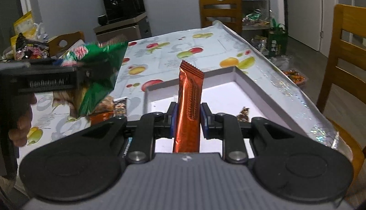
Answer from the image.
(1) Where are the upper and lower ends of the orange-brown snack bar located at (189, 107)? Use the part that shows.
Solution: (192, 60) and (185, 153)
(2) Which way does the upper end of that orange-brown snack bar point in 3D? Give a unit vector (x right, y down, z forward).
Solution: [0.08, -0.82, 0.57]
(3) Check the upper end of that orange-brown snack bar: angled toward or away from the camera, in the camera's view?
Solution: Away from the camera
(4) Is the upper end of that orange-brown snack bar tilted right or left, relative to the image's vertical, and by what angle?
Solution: 4° right
